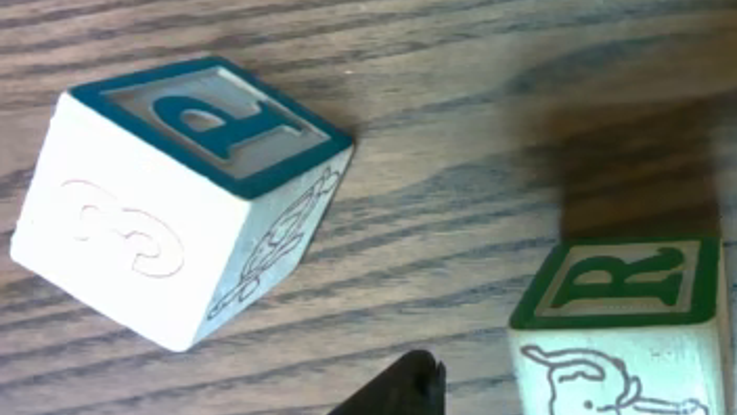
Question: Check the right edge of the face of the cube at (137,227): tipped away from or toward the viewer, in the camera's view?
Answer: toward

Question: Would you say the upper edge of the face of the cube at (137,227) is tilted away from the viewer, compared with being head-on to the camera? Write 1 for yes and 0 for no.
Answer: 0

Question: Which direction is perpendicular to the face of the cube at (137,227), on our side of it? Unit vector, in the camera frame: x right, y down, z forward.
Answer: [-0.44, 0.36, -0.82]

